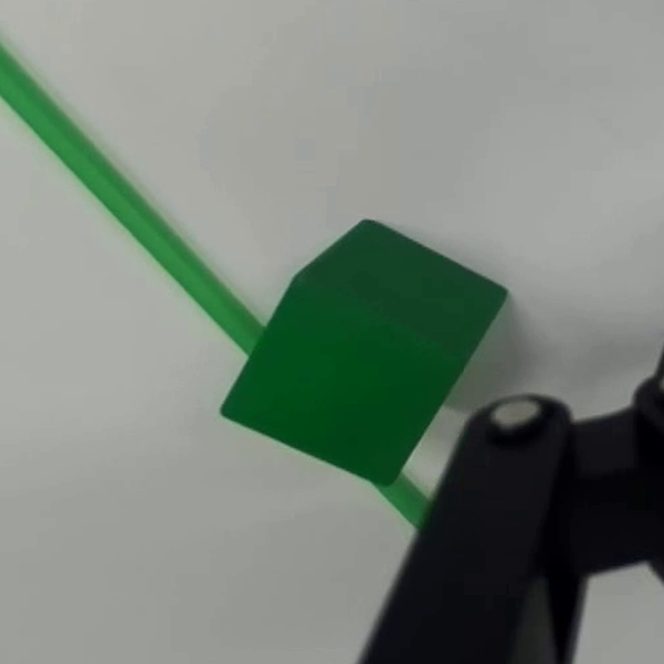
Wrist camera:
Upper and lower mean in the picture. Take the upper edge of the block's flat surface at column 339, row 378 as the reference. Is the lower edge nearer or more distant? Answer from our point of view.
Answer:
More distant
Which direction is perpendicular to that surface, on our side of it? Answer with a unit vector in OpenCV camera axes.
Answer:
(-0.29, 0.38, -0.88)
